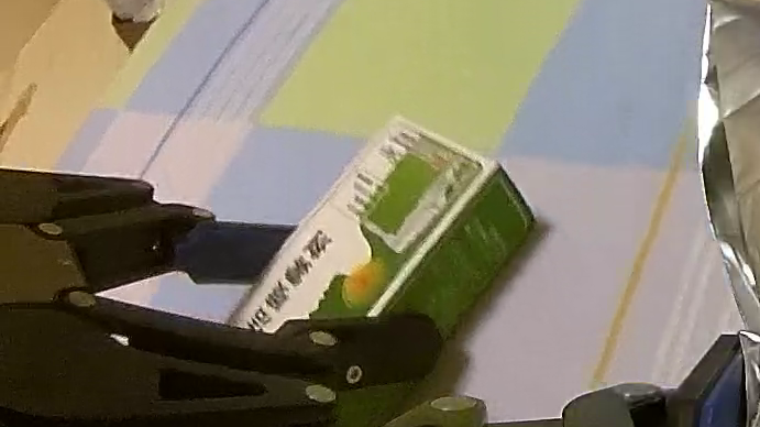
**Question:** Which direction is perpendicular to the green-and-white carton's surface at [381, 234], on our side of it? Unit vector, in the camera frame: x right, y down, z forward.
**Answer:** (-0.42, -0.57, -0.70)

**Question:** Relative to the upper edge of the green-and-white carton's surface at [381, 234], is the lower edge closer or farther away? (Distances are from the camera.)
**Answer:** Closer.

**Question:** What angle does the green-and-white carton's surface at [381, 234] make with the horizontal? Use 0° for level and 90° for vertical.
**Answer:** 7 degrees.

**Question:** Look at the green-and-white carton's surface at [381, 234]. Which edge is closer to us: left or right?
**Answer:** The right edge.

